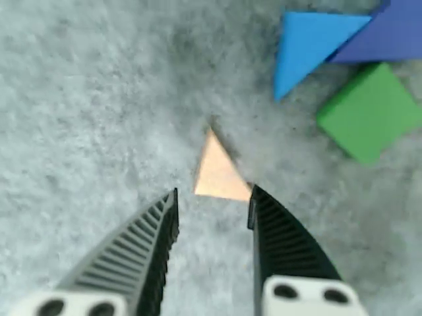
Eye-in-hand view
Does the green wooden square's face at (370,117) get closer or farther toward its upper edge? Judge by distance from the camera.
closer
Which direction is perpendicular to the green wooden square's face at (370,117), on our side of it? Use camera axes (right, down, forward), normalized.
[0.06, 0.49, -0.87]
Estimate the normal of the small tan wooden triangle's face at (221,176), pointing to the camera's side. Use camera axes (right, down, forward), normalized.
[0.15, 0.49, -0.86]
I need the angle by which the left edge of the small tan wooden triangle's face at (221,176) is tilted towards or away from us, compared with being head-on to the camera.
12° towards
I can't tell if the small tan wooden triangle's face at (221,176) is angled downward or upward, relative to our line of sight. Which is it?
down
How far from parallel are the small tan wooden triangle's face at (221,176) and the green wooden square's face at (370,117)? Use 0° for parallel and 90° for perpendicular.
5°
